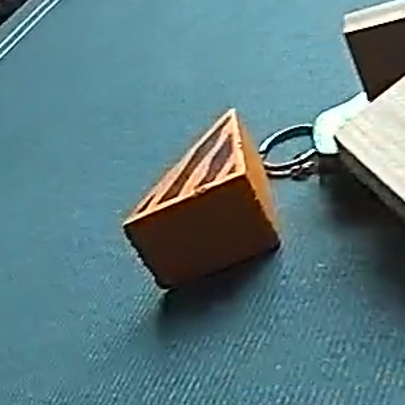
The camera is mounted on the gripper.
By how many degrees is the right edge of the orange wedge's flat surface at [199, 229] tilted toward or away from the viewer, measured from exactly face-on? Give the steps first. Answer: Normal (right, down, forward): (0.08, 0.54, -0.84)
Result: 5 degrees away from the viewer
